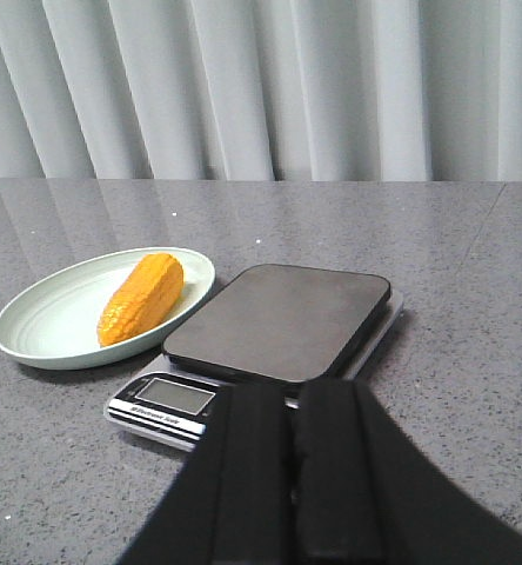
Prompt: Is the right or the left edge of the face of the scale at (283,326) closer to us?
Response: right

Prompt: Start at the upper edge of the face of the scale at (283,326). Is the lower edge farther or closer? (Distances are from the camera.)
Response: closer

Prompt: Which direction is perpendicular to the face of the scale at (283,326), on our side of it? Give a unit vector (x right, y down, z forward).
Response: [-0.18, -0.87, -0.46]

